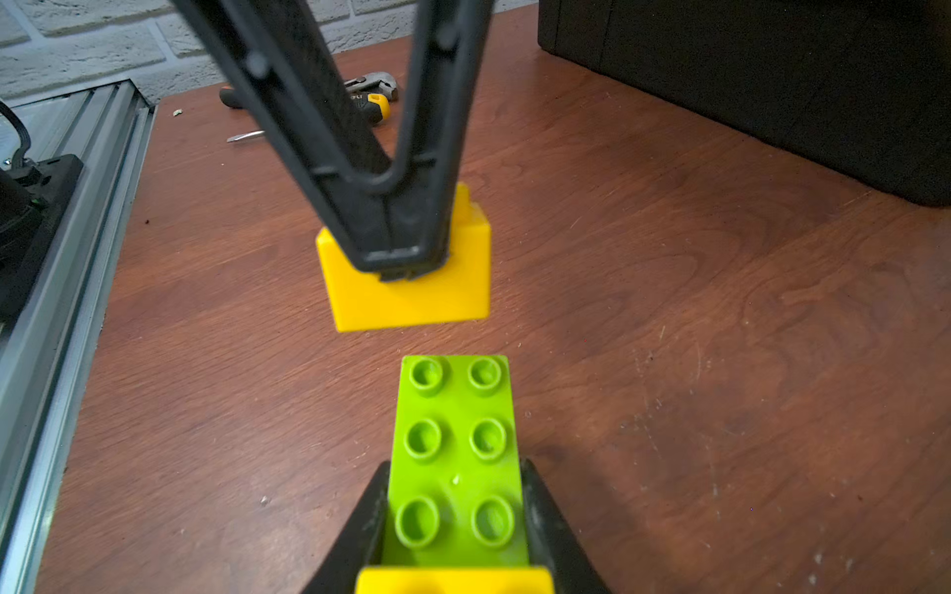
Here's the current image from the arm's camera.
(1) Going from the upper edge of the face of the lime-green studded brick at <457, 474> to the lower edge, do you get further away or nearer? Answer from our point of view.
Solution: Nearer
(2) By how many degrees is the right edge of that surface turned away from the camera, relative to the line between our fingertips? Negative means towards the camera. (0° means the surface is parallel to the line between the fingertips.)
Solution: -1
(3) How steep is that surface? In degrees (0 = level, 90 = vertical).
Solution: 5 deg
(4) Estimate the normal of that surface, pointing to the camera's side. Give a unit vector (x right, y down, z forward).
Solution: x=0.03, y=-0.59, z=-0.81
